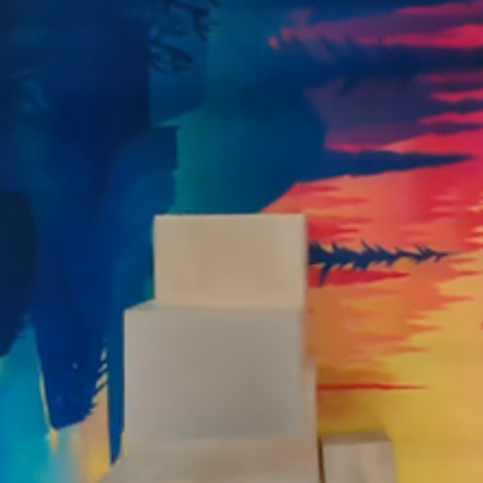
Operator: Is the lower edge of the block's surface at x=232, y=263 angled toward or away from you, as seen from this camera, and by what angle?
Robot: away by 3°
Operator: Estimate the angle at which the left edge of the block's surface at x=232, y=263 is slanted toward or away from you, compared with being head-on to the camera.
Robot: away by 5°
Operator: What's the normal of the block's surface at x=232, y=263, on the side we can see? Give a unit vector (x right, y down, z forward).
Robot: [-0.08, 0.02, -1.00]
